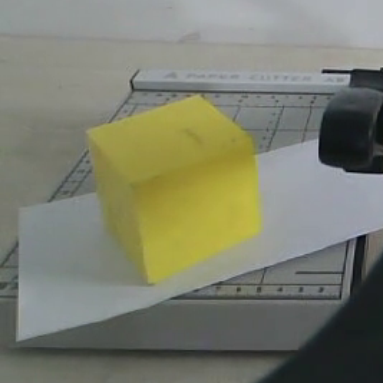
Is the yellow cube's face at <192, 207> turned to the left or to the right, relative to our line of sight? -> to the right
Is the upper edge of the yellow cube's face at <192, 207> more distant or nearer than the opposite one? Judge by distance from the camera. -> nearer
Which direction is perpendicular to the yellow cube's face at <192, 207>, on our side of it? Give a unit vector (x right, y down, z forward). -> [0.41, 0.48, -0.77]
